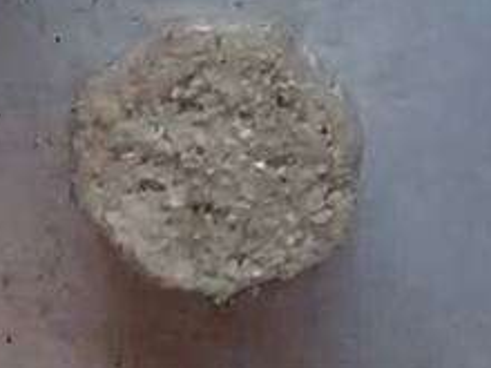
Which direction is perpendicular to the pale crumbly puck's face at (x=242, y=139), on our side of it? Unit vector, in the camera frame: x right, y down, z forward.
x=-0.05, y=0.20, z=-0.98
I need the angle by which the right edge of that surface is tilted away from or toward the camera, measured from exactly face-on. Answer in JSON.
{"direction": "toward", "degrees": 3}
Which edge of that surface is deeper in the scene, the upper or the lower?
Lower.
